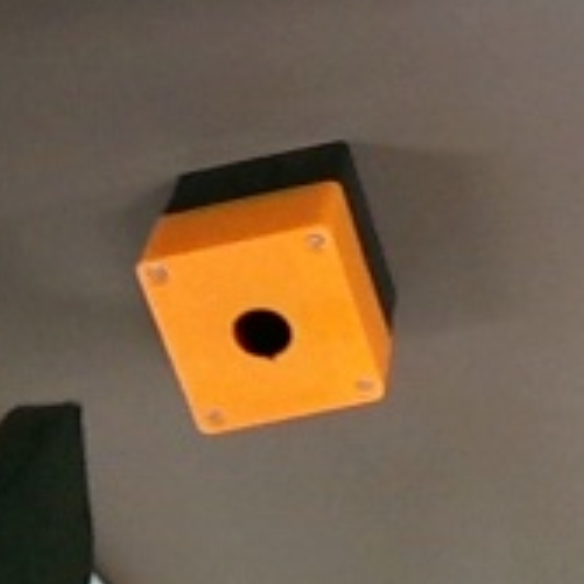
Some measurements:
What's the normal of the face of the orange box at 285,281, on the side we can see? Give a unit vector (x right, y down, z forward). [-0.15, 0.57, -0.81]
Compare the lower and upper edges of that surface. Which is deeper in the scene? lower
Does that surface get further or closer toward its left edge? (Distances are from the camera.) further
